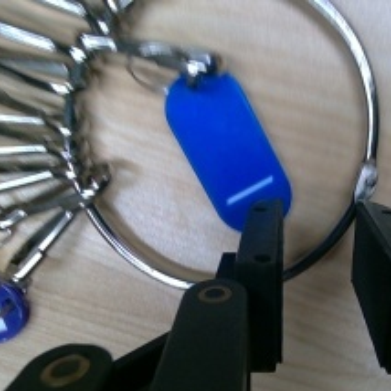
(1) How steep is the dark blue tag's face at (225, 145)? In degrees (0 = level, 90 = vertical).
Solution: 2 deg
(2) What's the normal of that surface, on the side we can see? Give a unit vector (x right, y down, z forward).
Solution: x=-0.20, y=0.16, z=-0.97
